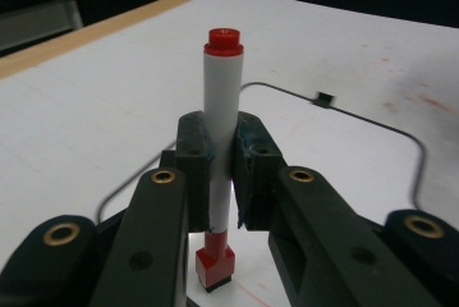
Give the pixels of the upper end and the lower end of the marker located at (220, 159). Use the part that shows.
(224, 28) and (216, 291)

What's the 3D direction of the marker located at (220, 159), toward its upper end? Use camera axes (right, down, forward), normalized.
(0.04, -0.90, -0.42)

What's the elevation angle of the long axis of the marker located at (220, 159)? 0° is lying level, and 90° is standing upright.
71 degrees

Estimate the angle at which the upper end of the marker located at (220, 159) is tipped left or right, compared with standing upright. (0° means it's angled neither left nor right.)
2 degrees left

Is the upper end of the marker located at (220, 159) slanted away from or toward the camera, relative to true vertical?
away from the camera

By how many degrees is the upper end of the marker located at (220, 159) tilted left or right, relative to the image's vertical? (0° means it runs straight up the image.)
2 degrees right

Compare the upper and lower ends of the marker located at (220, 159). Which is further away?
the lower end

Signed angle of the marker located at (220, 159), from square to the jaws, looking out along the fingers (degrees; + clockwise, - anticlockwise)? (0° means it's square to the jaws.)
0

